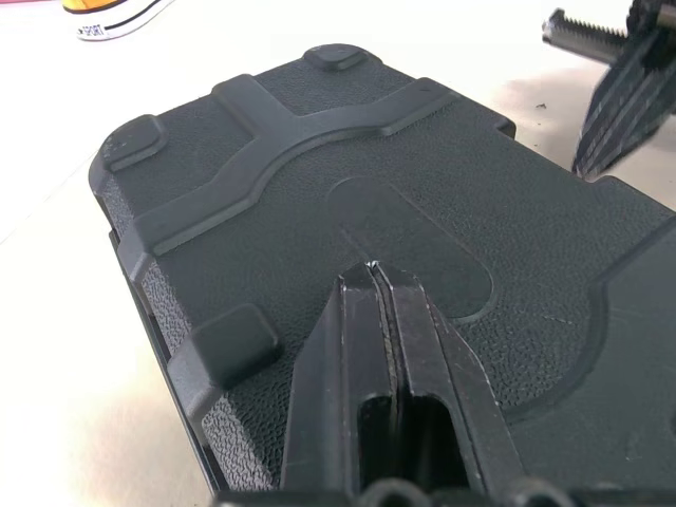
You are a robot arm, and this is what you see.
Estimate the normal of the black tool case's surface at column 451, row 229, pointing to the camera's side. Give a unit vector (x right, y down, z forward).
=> [-0.07, -0.62, -0.78]
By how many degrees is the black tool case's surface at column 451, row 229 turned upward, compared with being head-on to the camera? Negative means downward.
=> 42
